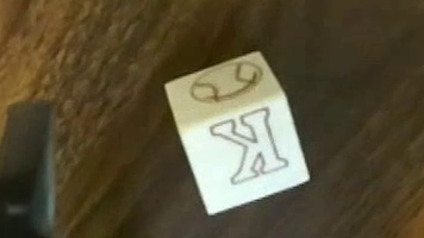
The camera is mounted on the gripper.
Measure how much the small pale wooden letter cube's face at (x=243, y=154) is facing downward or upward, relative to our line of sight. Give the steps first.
Normal (right, down, forward): (0.17, 0.45, -0.87)
Result: downward by 30 degrees
